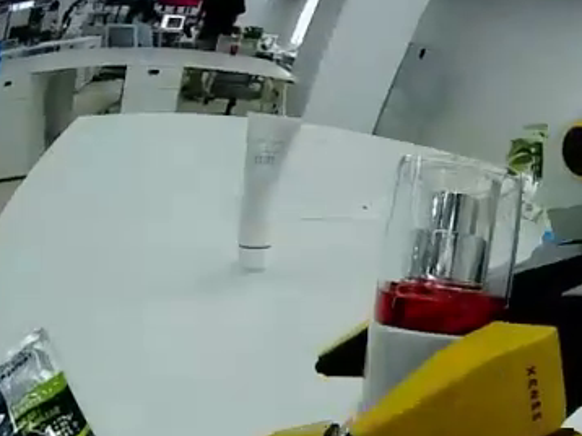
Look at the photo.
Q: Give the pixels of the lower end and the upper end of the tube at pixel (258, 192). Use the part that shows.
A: (250, 270) and (273, 114)
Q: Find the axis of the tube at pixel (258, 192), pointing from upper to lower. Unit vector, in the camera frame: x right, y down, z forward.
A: [-0.15, 0.87, 0.46]
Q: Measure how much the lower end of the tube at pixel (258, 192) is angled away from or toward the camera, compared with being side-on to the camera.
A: 26 degrees away from the camera
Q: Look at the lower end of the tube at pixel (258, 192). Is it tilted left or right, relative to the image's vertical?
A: Left
